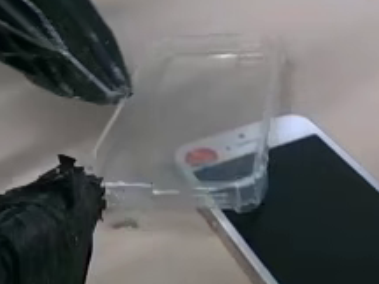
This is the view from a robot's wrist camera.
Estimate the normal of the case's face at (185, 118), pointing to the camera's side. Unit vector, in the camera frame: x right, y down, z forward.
x=-0.07, y=-0.80, z=-0.59

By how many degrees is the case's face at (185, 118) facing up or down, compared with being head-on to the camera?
up by 56 degrees

